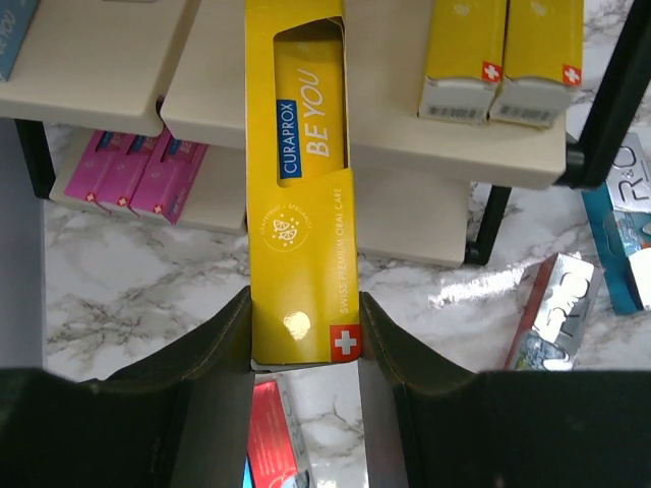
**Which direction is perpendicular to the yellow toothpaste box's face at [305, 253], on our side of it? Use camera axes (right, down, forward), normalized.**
[0.04, -0.19, -0.98]

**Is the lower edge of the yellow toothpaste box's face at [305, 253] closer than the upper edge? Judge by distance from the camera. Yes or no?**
Yes.

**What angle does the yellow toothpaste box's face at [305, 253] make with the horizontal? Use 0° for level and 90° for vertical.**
7°.

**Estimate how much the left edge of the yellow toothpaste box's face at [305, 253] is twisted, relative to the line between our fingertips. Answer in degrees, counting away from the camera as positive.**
-3

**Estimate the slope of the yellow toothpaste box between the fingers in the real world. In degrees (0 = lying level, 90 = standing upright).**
4°.

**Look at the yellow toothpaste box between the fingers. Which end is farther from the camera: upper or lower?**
The upper end.

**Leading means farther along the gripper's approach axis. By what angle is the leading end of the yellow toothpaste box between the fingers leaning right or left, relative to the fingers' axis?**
3° left.

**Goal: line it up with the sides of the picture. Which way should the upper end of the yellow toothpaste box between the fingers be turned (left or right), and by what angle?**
Turn it 2° right.

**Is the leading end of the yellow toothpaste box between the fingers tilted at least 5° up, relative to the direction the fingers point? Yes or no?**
Yes.

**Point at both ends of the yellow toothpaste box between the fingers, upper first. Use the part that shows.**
[294, 0] and [309, 368]

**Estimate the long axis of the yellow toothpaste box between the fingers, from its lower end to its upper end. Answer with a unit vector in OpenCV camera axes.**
[-0.05, -0.98, 0.19]

